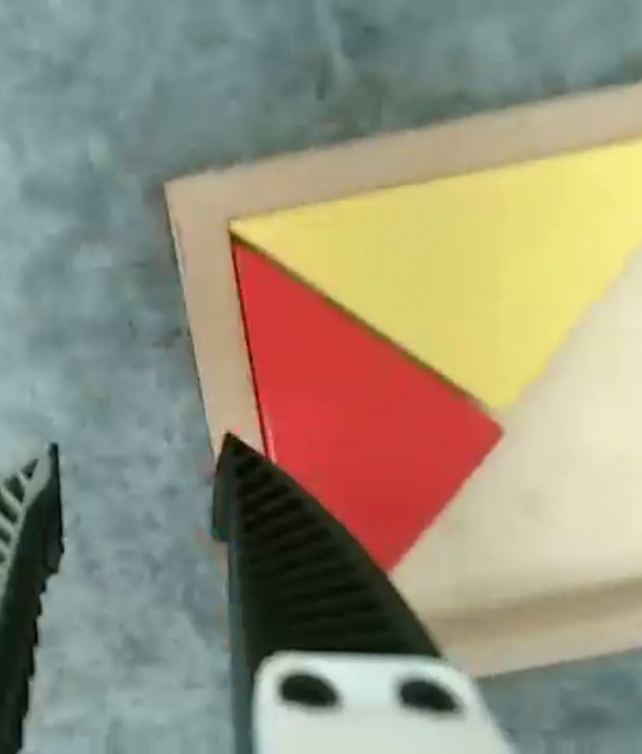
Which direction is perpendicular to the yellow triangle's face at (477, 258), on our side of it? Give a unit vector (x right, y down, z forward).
x=0.26, y=0.19, z=-0.95

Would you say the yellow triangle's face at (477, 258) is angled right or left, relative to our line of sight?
right

